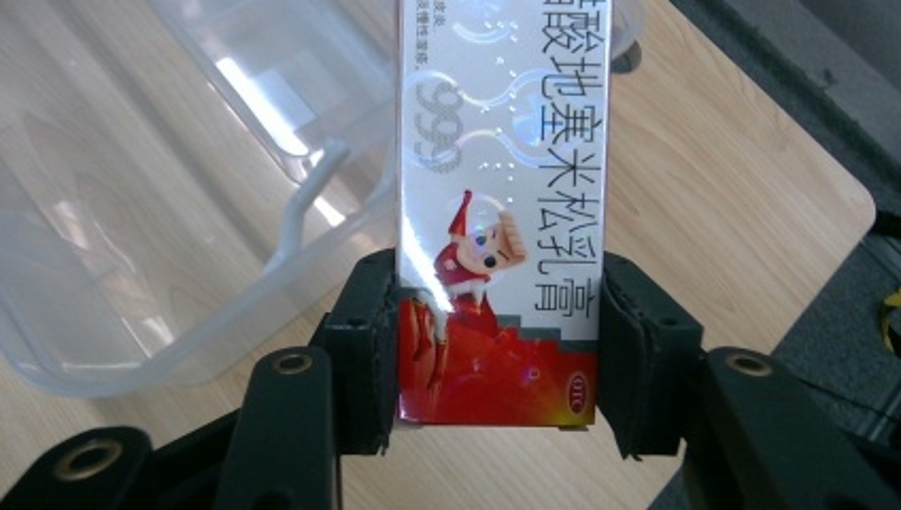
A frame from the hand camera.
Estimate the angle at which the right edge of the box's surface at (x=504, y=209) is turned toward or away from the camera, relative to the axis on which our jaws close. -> 0°.
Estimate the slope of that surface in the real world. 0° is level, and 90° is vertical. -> 20°.
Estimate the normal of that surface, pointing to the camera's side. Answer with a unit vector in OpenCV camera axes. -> x=0.02, y=0.05, z=-1.00
